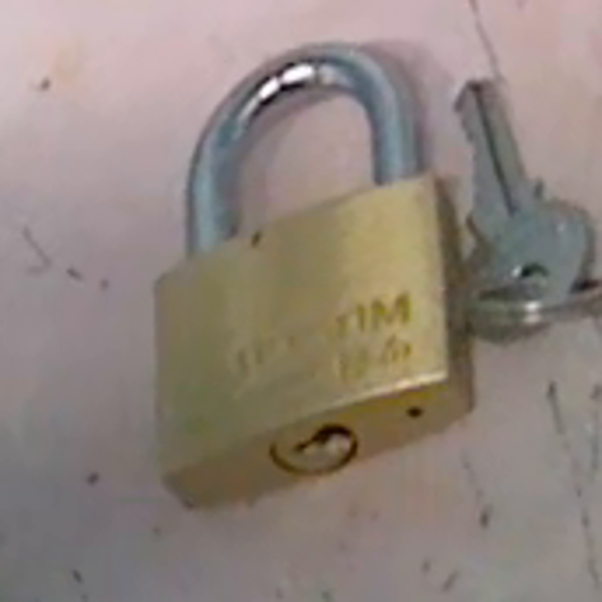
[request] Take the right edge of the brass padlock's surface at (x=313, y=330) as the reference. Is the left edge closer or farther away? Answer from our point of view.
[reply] Farther away
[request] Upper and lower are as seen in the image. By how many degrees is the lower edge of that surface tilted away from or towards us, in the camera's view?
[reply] Towards by 35°
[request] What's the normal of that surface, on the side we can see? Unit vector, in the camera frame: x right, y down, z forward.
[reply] x=-0.41, y=-0.53, z=-0.74
